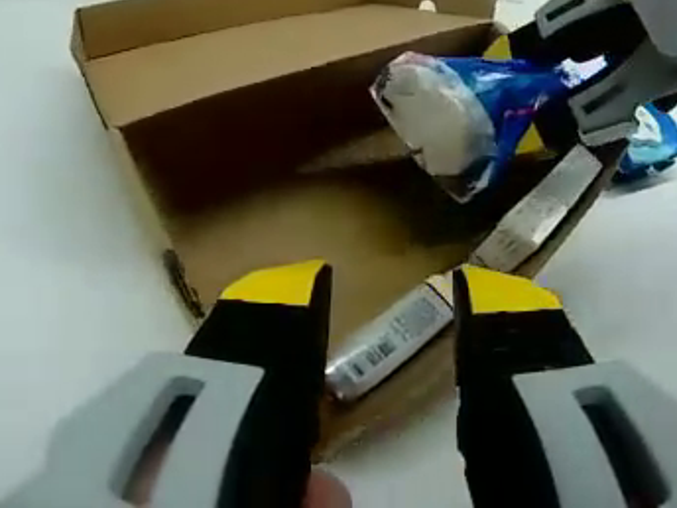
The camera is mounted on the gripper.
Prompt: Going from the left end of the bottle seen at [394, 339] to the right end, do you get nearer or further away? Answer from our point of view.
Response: Further away.

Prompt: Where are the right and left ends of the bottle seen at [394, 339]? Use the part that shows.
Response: [456, 280] and [329, 392]

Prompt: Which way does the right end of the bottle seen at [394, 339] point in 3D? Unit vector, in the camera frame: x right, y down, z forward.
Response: [0.74, -0.52, 0.43]

